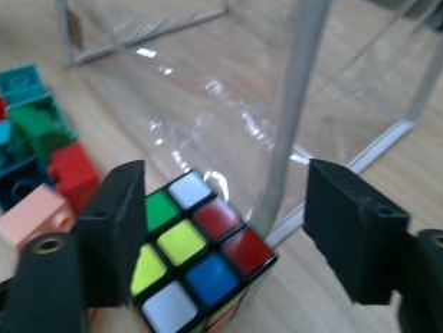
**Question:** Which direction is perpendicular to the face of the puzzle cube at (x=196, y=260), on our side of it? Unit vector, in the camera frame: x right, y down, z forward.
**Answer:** [0.12, -0.62, -0.77]

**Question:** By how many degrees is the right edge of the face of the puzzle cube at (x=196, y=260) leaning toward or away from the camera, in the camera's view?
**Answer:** 3 deg away.

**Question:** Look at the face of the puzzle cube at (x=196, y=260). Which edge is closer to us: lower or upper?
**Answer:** Lower.

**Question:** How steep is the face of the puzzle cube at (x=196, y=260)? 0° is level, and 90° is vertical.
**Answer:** 2 deg.

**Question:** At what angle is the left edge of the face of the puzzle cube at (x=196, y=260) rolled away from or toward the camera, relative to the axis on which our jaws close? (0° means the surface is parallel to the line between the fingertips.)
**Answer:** 3 deg toward.

